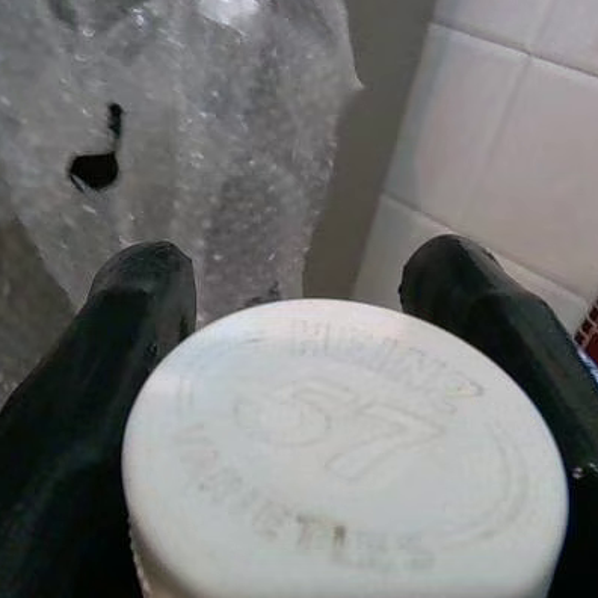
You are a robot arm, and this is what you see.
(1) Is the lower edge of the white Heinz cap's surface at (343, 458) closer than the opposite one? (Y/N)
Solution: Y
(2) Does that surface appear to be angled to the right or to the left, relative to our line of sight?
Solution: right
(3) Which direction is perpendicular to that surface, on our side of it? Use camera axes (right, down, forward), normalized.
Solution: [0.08, -0.63, -0.78]
